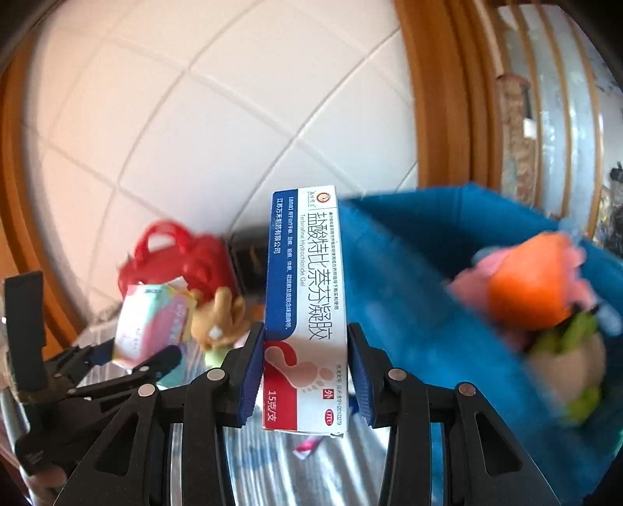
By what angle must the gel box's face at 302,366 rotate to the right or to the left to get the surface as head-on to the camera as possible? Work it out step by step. Normal (right, down, forward): x=-0.08, y=-0.48, z=-0.88
Result: Turn it to the right by 6 degrees
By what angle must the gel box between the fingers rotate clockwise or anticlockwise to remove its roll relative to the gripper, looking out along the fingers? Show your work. Ends: upper 305,186; lower 306,438
Axis, lower to upper (right, down, forward): x=-0.01, y=-0.90, z=0.44
Fingers: x=-0.02, y=-0.21, z=0.98
Result: 0 degrees
